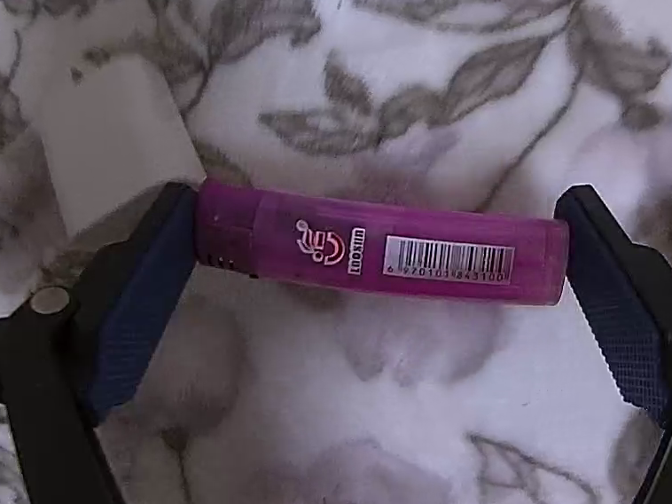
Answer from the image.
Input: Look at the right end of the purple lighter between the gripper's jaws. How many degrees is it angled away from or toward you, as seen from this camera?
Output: 4° toward me
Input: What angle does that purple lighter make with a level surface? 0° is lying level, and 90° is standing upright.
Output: 5°
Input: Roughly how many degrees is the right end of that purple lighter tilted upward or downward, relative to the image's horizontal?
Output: 7° downward
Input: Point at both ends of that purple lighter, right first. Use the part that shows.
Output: 567,267 and 188,217
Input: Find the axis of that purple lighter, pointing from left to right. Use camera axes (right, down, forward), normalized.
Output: x=0.98, y=0.15, z=-0.14
